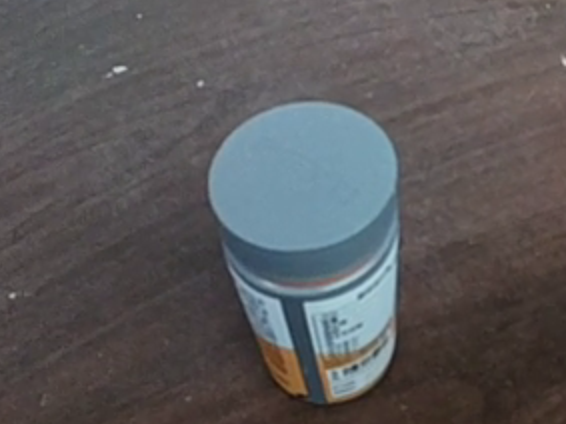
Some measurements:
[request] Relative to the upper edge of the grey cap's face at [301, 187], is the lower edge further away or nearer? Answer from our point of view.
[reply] nearer
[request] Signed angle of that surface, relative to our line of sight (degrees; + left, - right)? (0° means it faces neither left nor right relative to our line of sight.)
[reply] 7
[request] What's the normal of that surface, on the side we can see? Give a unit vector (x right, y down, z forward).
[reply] (-0.13, -0.58, -0.81)
